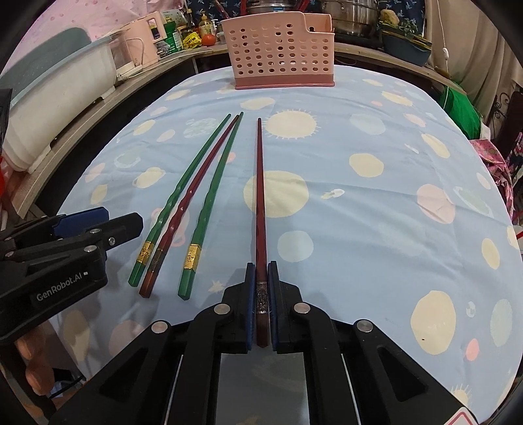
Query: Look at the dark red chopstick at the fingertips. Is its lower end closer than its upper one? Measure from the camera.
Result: yes
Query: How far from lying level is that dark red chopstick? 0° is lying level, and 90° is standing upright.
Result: 4°
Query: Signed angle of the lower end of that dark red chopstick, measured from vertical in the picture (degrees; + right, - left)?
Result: 1
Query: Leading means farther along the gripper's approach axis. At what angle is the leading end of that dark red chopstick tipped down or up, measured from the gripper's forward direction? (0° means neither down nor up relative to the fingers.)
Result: up by 38°
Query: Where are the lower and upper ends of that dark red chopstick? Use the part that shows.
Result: [263, 347] and [259, 118]
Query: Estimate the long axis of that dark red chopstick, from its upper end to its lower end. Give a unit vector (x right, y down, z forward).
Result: [0.02, 0.78, -0.63]
